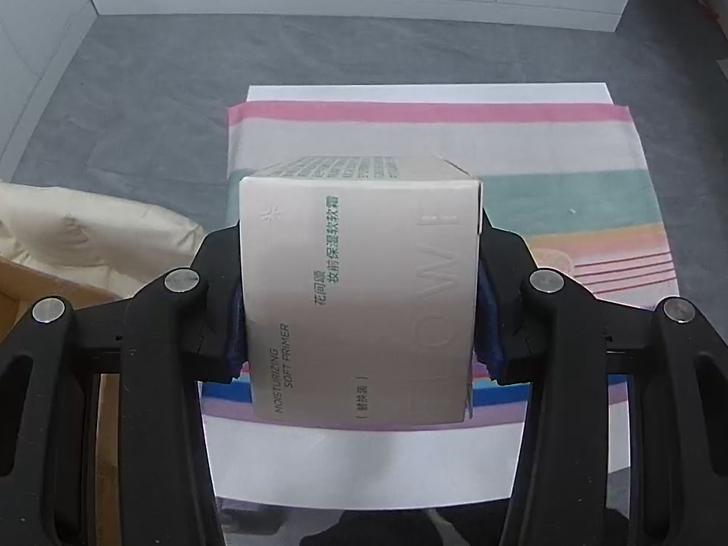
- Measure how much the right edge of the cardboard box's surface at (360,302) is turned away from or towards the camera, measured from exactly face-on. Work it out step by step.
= Normal (right, down, forward): (-0.08, 0.32, -0.94)
Result: Towards the camera by 5 deg
